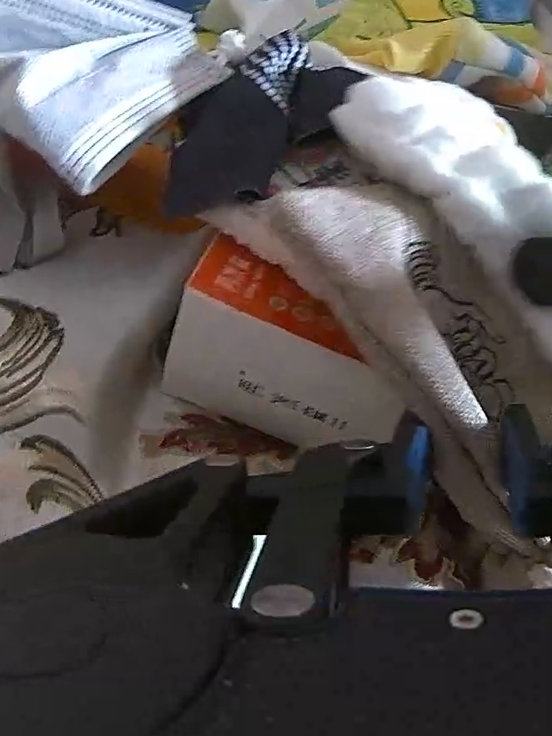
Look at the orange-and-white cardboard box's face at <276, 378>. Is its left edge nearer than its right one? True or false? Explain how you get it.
Normal (right, down, forward): [-0.24, 0.63, -0.74]
Result: False.
